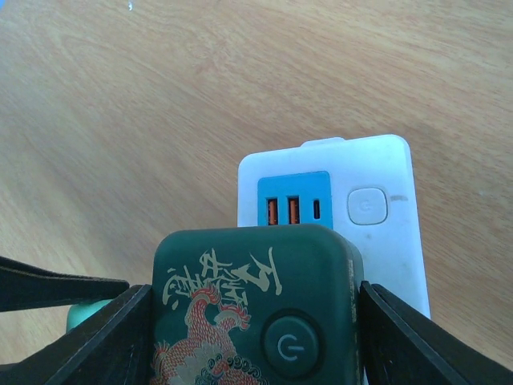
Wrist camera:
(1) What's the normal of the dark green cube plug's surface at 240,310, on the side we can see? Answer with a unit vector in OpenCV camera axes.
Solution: x=-0.35, y=-0.19, z=-0.92
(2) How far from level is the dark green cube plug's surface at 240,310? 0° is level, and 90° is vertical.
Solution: 3°
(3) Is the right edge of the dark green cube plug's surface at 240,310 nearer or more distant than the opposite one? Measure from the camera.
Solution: nearer
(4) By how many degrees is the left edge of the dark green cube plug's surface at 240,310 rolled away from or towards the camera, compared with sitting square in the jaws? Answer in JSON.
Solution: {"direction": "away", "degrees": 20}
